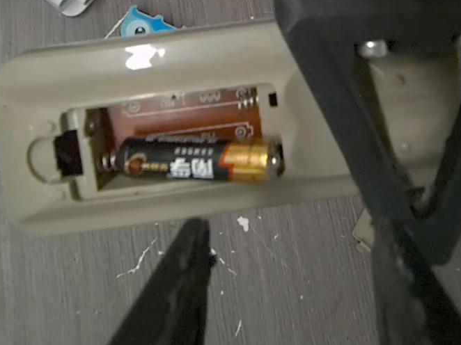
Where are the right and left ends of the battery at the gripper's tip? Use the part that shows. (283, 163) and (103, 156)
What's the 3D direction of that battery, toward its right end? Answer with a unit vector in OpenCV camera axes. x=0.96, y=0.06, z=-0.27
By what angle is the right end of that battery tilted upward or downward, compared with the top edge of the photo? Down by 2 degrees
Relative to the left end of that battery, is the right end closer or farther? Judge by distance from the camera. Closer
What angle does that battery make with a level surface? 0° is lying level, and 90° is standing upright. 24 degrees
